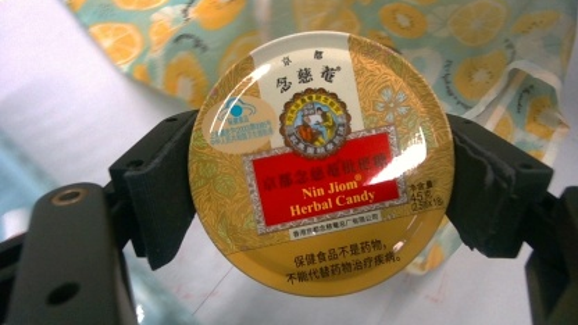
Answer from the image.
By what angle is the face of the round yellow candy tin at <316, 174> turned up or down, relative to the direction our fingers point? up by 14 degrees
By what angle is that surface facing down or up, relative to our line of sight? down by 7 degrees
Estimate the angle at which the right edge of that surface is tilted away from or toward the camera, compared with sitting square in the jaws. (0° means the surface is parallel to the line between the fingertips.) away by 1 degree
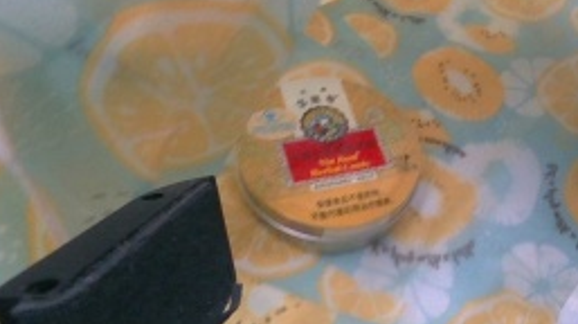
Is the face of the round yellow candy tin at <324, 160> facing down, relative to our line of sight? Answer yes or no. no
